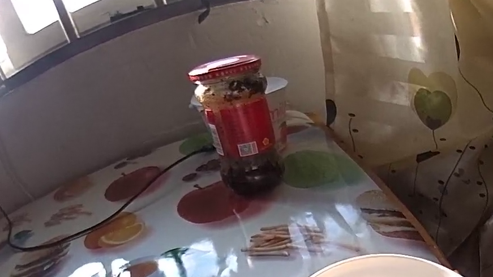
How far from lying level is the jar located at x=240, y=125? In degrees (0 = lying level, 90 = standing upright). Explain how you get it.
Ends: upper x=219, y=59; lower x=259, y=193
Axis, lower to upper (right, down, forward): [-0.24, -0.91, -0.34]
Up: [-0.21, -0.91, -0.36]
Result: 88°
